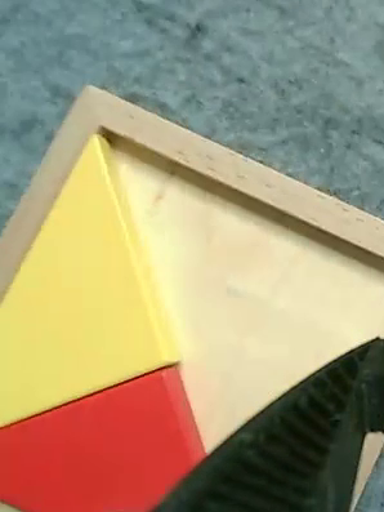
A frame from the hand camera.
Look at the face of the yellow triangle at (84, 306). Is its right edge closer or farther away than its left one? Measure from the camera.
Closer.
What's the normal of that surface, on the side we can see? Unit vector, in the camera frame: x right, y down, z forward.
[-0.33, -0.08, -0.94]
